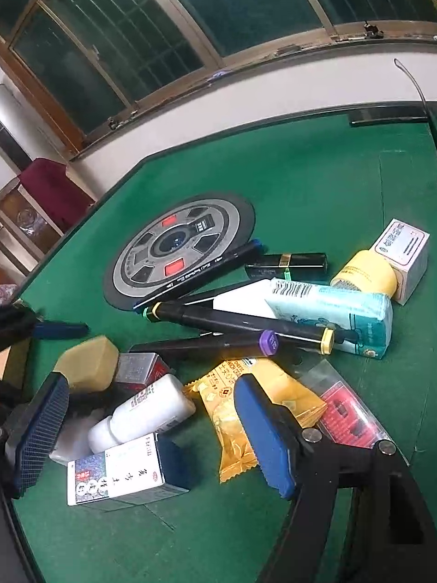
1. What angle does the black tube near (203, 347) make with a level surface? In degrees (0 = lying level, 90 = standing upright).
5°
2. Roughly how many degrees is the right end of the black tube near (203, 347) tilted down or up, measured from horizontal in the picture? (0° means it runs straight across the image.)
Up by 3°
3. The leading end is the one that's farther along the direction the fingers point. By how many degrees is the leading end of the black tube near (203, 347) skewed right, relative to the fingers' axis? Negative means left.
-49
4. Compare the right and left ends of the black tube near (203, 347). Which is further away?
The left end
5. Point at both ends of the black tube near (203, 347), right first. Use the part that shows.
(278, 343) and (128, 350)
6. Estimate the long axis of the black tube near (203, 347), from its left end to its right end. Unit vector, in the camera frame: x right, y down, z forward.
(0.86, -0.15, -0.49)
